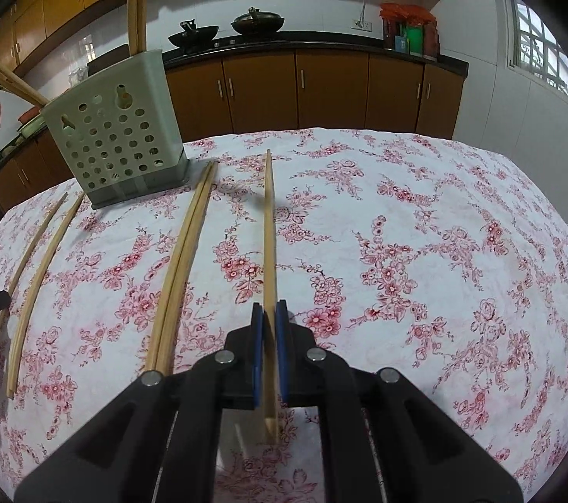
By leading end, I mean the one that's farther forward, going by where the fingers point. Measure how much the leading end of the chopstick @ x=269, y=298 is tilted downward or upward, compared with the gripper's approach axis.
Up by 35°.
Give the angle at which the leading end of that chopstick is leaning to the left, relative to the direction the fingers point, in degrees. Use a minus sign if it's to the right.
0
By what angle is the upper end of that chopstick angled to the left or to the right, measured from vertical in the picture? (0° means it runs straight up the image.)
0°.
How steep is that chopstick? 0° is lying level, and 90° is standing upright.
0°.
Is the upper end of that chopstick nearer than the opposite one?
Nope.
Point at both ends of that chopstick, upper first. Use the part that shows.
x=268, y=149 and x=270, y=444
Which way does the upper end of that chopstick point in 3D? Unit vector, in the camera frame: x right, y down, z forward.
x=-0.04, y=-0.76, z=0.65
